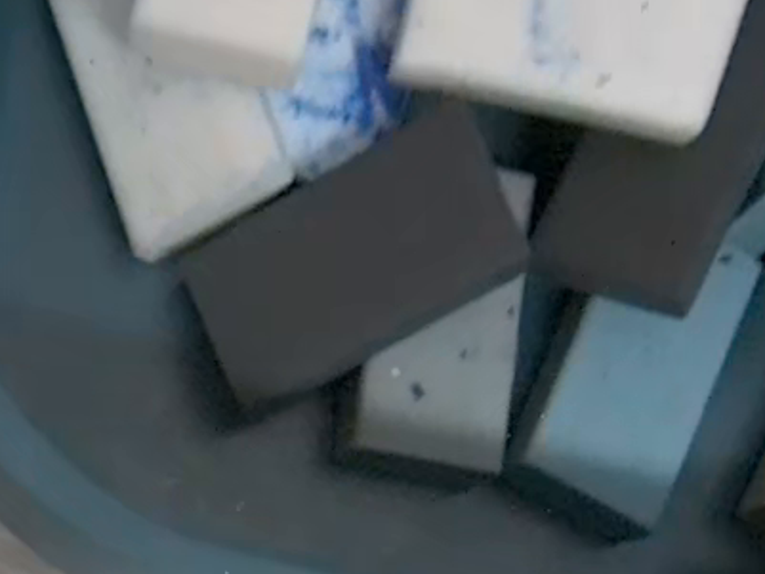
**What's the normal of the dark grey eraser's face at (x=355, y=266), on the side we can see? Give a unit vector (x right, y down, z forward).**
(0.04, -0.25, -0.97)

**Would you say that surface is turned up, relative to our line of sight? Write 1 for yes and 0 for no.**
1

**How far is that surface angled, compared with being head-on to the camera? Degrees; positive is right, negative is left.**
1

